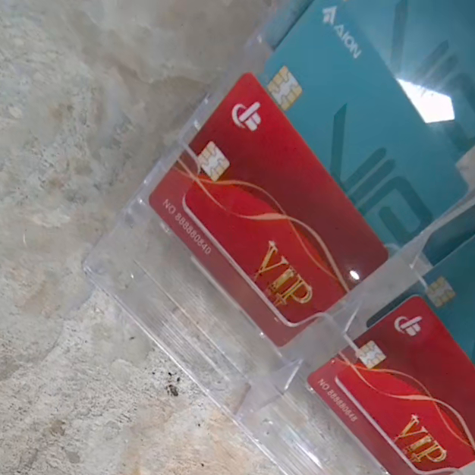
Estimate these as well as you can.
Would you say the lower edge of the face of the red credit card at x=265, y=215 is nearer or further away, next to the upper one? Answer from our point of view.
further away
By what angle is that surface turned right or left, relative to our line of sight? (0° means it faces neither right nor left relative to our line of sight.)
3 degrees left
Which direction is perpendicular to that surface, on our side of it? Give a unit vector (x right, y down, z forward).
(-0.09, 0.28, -0.96)
